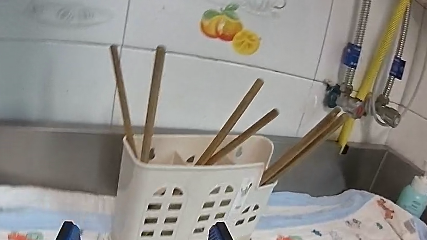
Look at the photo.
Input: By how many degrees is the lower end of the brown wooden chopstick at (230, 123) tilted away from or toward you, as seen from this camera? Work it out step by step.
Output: Ends: lower (197, 167); upper (261, 79)
Axis, upper to lower (right, down, forward): [-0.59, 0.80, 0.12]
Result: away from me by 6 deg
